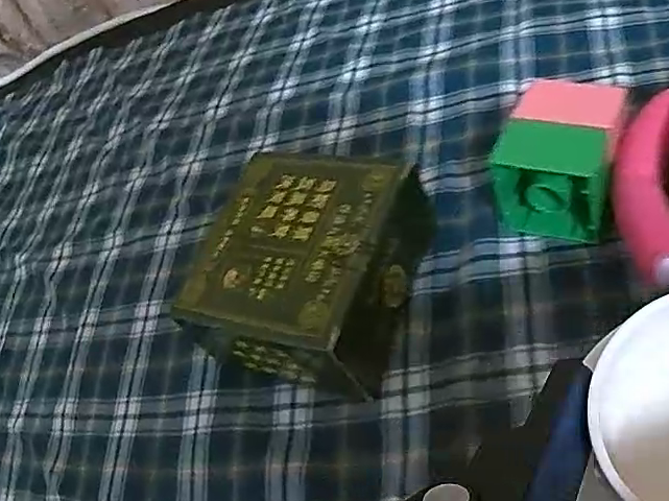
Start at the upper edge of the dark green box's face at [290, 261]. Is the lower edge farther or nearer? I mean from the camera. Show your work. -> Normal (right, down, forward): (-0.39, -0.59, -0.70)
Result: nearer
